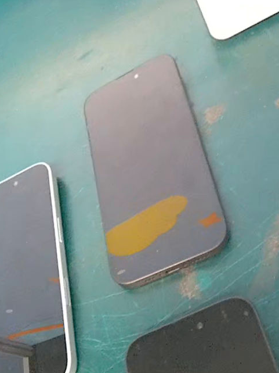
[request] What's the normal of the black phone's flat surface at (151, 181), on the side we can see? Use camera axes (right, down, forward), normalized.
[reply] x=-0.41, y=-0.54, z=-0.74
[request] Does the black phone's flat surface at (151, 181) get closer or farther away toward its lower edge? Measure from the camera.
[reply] Closer
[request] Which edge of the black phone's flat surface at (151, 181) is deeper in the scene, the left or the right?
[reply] Left
